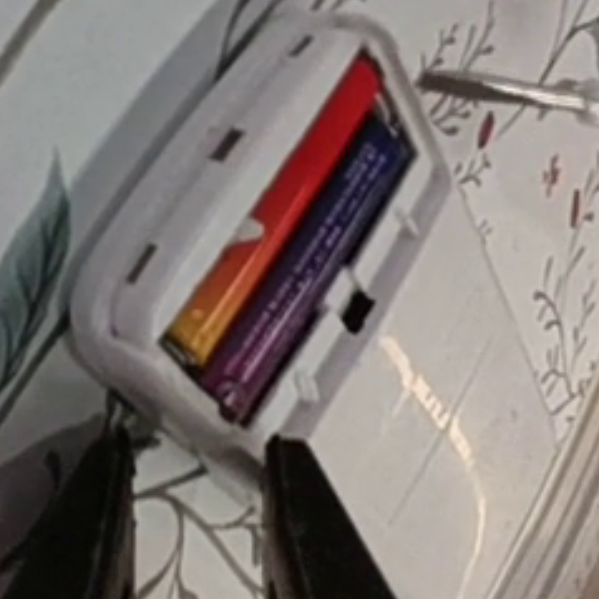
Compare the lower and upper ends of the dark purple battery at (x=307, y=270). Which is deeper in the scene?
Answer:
The upper end.
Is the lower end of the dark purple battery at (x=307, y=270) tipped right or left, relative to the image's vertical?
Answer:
Left.
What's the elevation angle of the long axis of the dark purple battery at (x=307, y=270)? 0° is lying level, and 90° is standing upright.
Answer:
1°.
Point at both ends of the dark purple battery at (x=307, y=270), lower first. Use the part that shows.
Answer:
(x=217, y=412) and (x=392, y=126)
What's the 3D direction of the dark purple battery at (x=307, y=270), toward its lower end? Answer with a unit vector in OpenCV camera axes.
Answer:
[-0.49, 0.81, -0.31]
